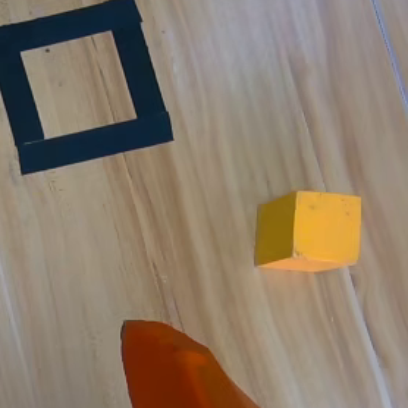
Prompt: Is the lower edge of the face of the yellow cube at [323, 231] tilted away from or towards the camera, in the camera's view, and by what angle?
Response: towards by 12°

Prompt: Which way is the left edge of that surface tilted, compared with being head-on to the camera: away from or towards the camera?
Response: towards

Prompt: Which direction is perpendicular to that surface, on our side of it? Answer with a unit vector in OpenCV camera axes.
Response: (0.40, -0.22, -0.89)

